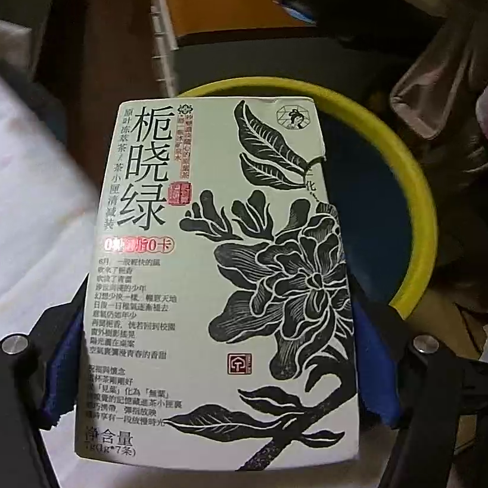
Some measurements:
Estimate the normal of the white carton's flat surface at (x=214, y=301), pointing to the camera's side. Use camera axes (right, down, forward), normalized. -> x=0.07, y=-0.38, z=-0.92
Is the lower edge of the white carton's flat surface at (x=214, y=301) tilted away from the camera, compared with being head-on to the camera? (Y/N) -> N
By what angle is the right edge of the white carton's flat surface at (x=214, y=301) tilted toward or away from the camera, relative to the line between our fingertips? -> Toward by 1 deg.
